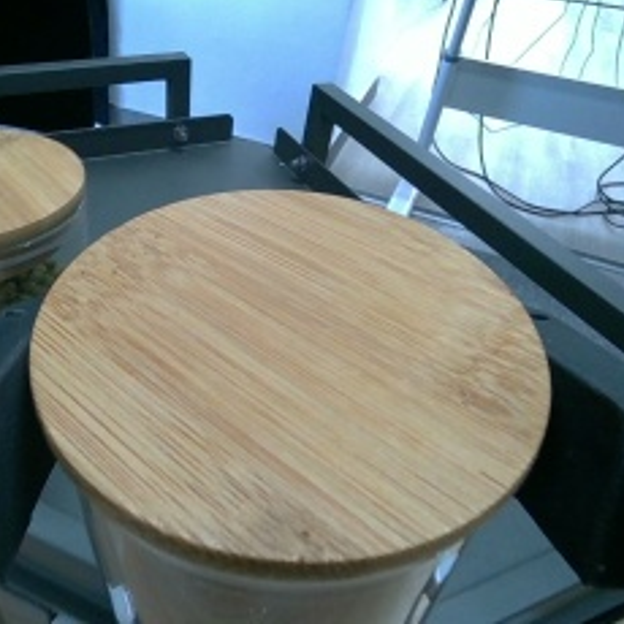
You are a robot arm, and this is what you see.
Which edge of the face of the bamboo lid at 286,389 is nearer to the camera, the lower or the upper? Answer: lower
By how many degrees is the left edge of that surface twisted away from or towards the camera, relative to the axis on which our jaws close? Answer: 2 degrees away
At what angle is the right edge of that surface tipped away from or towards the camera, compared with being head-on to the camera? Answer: 5 degrees away
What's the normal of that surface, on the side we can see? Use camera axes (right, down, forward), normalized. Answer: [0.10, -0.71, -0.69]
